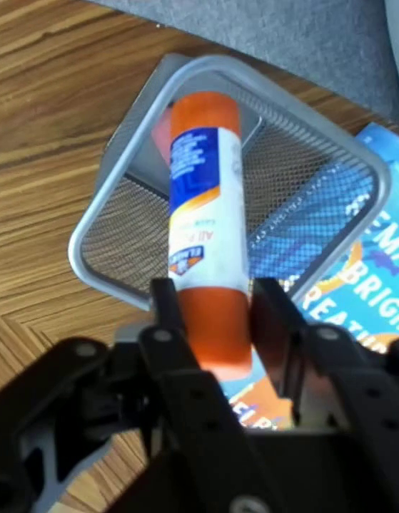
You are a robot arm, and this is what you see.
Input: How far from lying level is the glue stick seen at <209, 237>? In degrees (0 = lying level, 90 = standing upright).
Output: 57 degrees
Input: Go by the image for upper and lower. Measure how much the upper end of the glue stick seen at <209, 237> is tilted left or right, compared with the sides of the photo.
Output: 4 degrees left
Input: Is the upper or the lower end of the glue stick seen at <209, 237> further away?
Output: upper
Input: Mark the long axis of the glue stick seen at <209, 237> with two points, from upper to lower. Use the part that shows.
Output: <199, 92> and <219, 379>
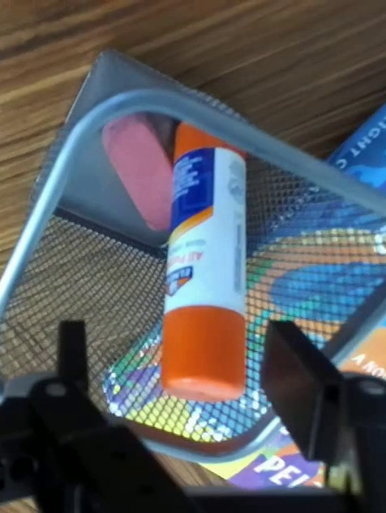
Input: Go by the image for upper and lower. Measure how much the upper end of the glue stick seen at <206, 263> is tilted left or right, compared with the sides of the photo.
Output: 2 degrees right
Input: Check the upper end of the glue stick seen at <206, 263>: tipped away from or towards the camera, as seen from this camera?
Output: away
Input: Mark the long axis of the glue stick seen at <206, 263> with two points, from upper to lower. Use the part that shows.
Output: <211, 121> and <201, 400>
